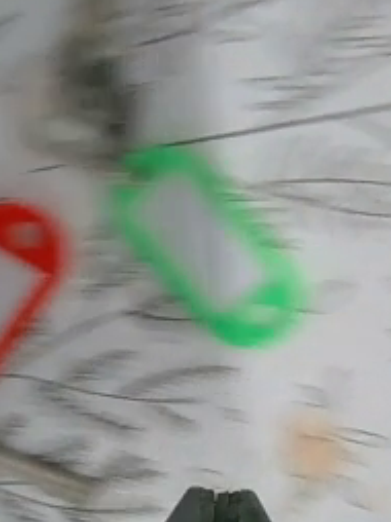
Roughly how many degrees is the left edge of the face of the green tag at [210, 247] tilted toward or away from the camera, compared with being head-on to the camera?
3° away
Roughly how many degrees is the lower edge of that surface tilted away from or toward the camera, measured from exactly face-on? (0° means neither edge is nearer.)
13° away
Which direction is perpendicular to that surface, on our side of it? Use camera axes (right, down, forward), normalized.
[-0.07, 0.24, -0.97]
